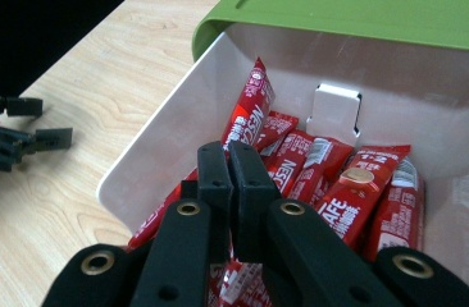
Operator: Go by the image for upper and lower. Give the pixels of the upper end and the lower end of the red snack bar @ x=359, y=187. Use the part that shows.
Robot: x=390, y=138 and x=329, y=233
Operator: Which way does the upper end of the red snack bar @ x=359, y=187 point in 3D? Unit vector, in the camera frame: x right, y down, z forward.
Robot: [0.61, -0.53, 0.59]
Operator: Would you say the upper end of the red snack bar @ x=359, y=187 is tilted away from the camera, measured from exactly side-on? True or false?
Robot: True
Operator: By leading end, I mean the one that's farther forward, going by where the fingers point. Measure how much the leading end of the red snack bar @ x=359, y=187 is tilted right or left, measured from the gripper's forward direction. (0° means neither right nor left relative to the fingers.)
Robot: 47° right
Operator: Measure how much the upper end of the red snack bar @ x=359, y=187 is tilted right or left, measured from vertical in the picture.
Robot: 33° right
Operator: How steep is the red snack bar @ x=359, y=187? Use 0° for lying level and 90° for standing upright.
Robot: 18°
